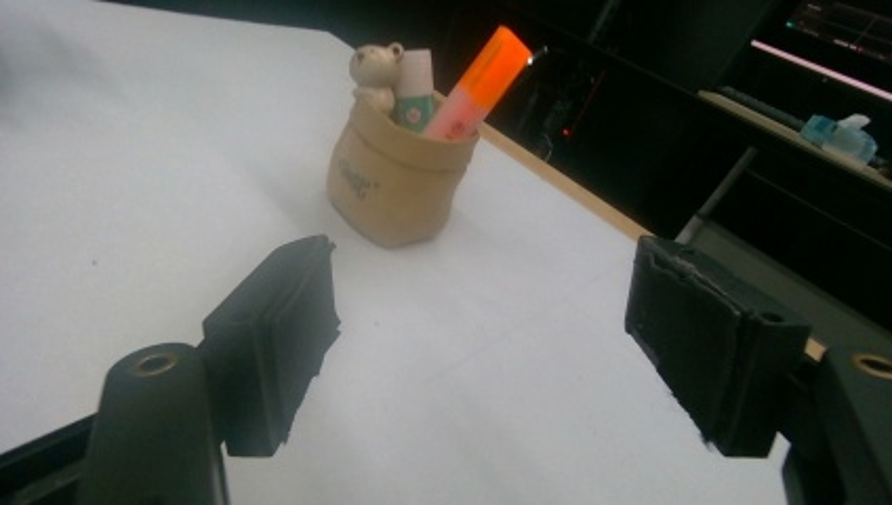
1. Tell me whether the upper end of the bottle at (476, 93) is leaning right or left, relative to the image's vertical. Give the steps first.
Ends: upper (518, 37); lower (438, 145)
Result: Right.
